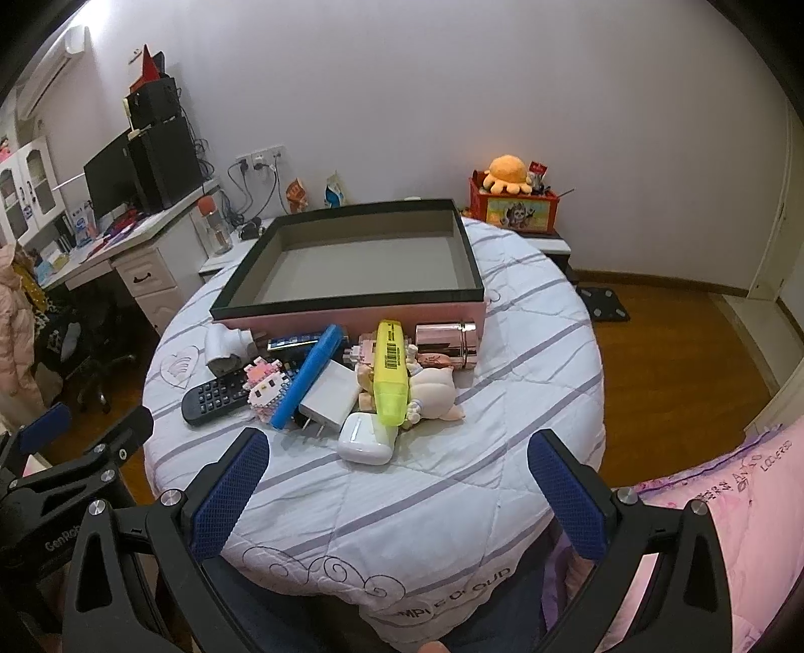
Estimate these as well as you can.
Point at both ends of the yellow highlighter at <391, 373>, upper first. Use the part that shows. <391, 319> and <391, 427>
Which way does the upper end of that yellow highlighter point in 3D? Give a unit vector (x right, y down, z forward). x=-0.03, y=-0.68, z=0.73
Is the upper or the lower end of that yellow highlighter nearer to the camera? the lower end
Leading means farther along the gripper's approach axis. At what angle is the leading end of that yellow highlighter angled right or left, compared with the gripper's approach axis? 1 degree left
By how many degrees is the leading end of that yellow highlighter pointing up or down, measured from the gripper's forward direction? 31 degrees up
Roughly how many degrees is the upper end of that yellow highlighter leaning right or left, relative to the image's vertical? 0 degrees
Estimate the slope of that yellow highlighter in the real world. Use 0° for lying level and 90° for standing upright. 1 degree
